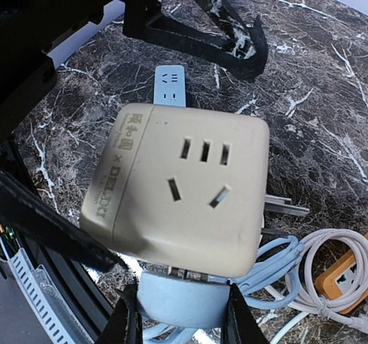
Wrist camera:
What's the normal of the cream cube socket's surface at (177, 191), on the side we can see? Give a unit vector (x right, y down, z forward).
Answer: (-0.10, -0.41, -0.91)
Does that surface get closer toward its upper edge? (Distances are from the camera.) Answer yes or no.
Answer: No
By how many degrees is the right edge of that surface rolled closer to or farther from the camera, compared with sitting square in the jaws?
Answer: 4 degrees closer
